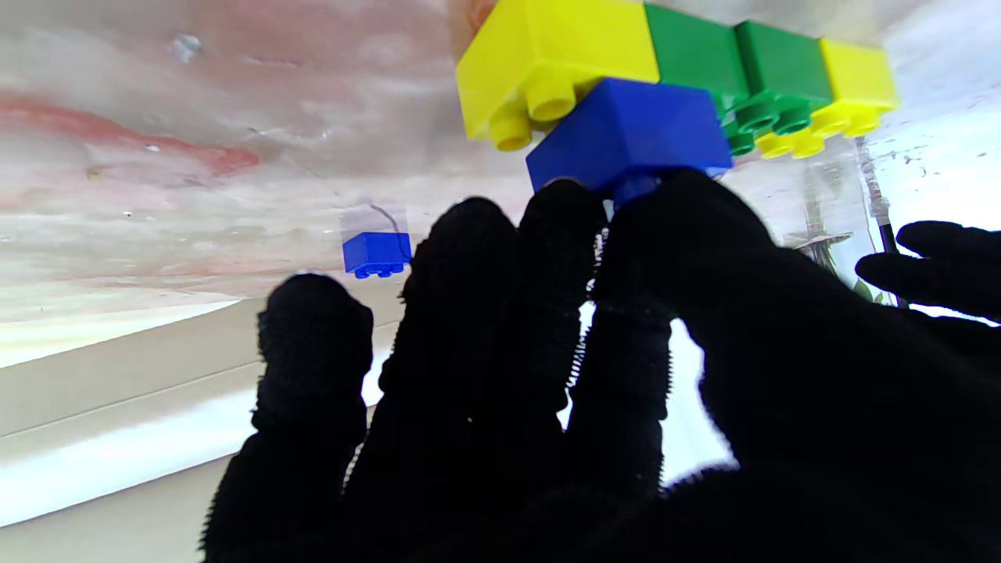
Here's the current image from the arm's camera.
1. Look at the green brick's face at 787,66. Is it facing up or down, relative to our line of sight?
up
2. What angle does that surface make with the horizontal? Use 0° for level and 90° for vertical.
89°
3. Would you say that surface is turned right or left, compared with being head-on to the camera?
right
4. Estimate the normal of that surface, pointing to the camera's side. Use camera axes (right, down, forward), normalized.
x=0.45, y=-0.14, z=-0.88
